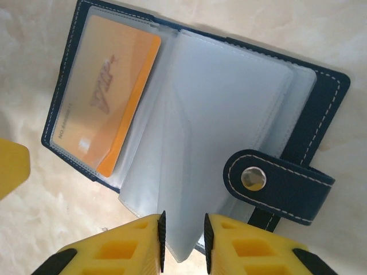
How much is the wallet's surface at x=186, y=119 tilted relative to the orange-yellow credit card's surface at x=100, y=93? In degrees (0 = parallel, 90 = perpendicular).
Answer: 3 deg
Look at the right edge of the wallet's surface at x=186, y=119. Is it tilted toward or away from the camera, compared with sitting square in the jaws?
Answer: Toward the camera
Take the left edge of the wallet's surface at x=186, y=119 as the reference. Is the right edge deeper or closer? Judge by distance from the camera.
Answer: Closer
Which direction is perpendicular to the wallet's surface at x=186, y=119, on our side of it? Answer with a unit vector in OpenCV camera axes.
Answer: x=-0.45, y=-0.02, z=-0.90
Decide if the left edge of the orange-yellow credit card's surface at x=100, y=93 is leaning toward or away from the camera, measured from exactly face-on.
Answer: Away from the camera
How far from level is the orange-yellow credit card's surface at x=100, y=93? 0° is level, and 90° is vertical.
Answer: 2 deg
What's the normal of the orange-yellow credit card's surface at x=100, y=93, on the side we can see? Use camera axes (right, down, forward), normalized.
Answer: x=-0.42, y=0.01, z=-0.91
